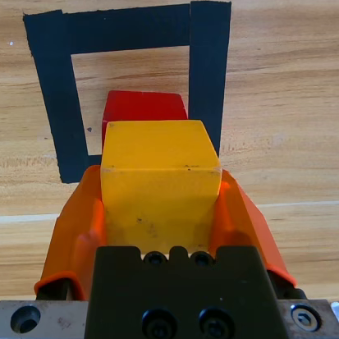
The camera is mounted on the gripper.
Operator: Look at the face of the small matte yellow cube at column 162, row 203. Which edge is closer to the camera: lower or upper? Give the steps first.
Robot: Normal (right, down, forward): x=0.12, y=0.49, z=-0.86
Result: the upper edge
